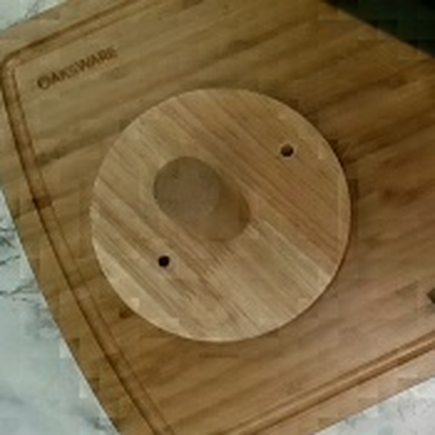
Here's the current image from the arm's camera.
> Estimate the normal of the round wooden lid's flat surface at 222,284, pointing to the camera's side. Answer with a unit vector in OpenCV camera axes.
[-0.24, -0.17, -0.96]
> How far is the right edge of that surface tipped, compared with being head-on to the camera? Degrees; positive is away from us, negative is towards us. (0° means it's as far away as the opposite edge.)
-13
